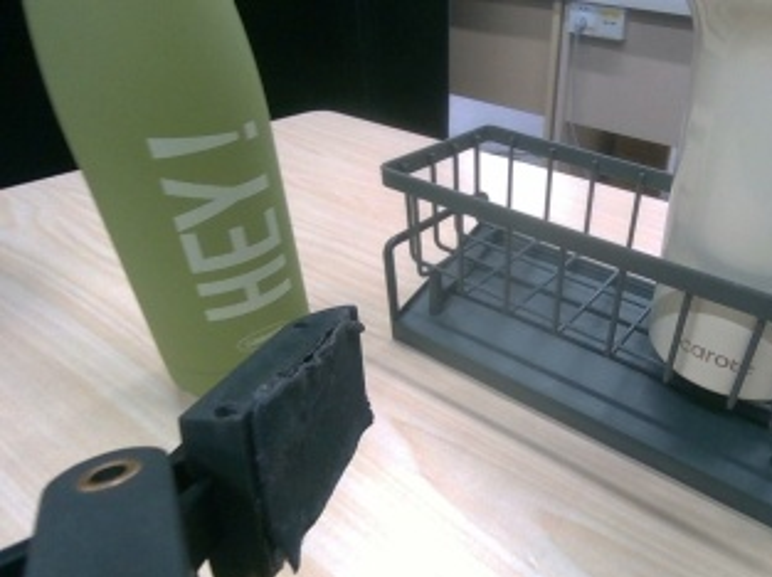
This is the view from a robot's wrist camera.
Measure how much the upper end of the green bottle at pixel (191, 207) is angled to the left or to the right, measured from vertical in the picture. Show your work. Ends: upper (126, 1); lower (245, 380)
Result: 17 deg left.
